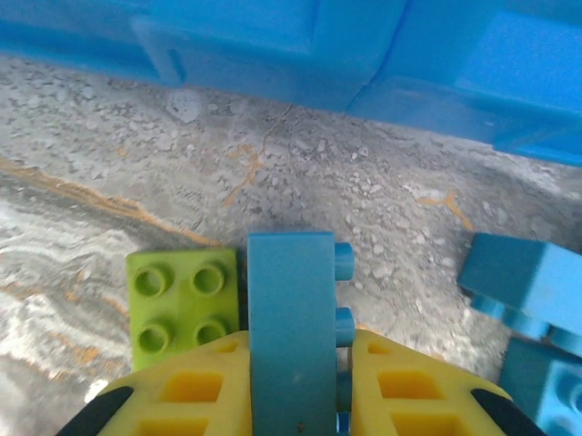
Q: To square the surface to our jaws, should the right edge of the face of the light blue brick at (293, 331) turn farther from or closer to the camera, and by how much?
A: turn it closer to the camera by 2 degrees
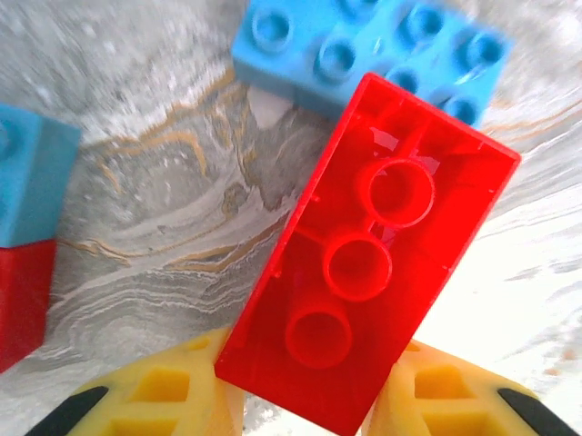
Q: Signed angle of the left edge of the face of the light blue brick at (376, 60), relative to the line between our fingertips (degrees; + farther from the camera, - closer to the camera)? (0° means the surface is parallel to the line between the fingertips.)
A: -7
